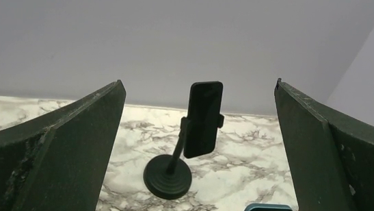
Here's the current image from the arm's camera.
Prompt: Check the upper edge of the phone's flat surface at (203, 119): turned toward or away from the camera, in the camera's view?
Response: Toward

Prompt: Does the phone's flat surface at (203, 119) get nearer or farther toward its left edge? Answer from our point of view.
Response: Nearer

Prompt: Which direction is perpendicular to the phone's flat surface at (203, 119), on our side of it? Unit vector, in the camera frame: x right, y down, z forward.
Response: (0.48, 0.35, -0.80)

